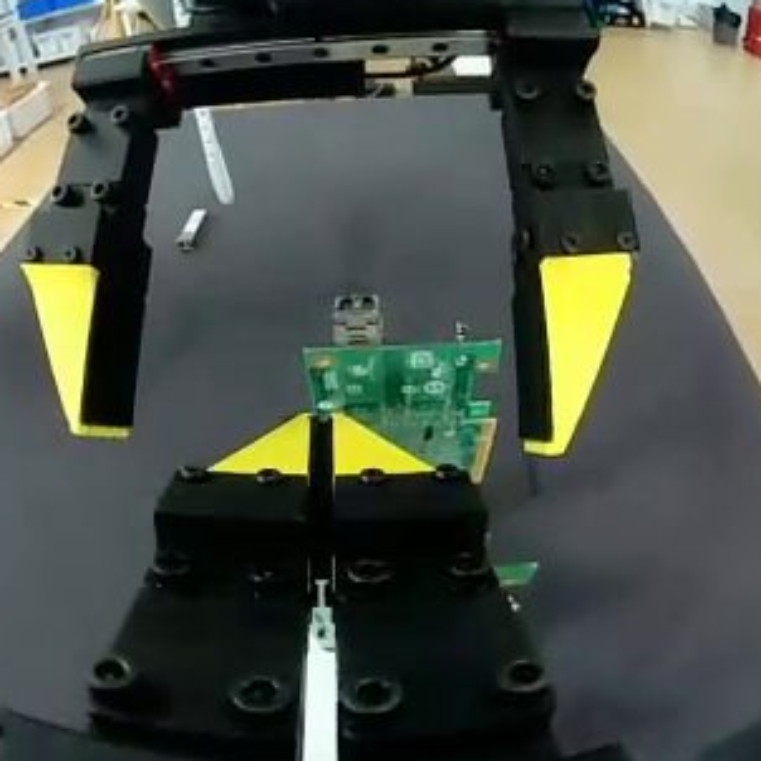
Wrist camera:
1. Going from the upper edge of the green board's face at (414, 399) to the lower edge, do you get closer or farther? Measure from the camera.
Farther
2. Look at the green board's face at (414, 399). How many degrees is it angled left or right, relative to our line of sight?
Right by 3°
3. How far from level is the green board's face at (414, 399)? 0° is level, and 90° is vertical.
87°
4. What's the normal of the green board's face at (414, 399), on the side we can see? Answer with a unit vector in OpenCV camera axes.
x=-0.01, y=0.75, z=-0.66
